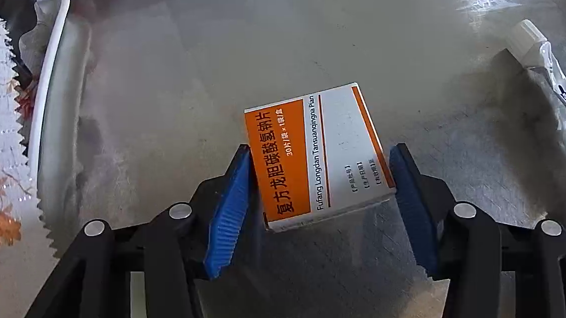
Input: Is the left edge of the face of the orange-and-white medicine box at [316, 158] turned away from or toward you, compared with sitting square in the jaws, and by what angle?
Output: Toward by 1°
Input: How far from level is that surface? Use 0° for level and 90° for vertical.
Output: 2°
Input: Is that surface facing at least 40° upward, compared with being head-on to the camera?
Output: No
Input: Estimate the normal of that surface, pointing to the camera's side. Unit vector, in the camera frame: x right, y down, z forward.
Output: (-0.08, -0.28, -0.96)
